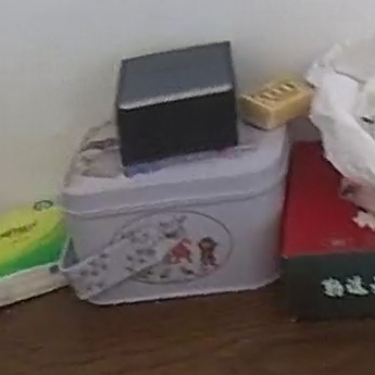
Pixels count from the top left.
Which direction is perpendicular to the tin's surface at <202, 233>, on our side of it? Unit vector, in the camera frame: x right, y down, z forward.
x=-0.10, y=0.47, z=-0.88
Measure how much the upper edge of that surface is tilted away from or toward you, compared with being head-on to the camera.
Toward by 31°
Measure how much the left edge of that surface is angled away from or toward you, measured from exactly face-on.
Away by 5°
